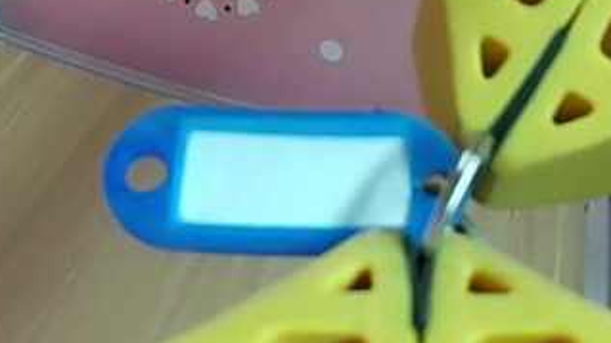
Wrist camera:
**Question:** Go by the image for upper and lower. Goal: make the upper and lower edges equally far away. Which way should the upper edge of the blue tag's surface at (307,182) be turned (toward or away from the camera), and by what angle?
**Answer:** Turn it 7° toward the camera

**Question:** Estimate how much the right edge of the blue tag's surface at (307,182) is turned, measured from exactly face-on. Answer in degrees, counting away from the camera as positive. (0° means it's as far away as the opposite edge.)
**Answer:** 2

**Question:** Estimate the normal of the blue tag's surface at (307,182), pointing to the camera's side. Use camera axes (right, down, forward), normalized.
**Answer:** (0.04, -0.14, -0.99)

